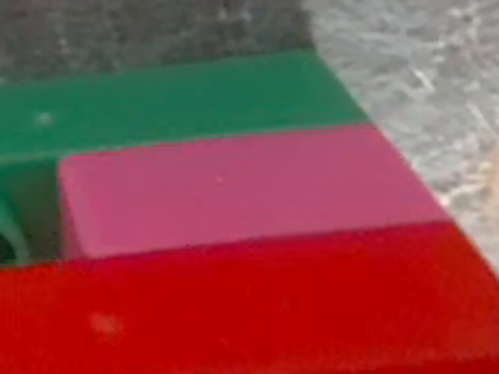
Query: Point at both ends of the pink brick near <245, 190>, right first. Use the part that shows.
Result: <440, 169> and <59, 209>
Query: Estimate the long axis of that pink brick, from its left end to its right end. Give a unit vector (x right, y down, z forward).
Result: (0.97, -0.11, 0.21)
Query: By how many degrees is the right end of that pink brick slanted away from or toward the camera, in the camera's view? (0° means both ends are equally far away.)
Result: 12° away
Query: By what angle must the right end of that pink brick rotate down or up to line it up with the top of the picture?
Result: turn it 6° down
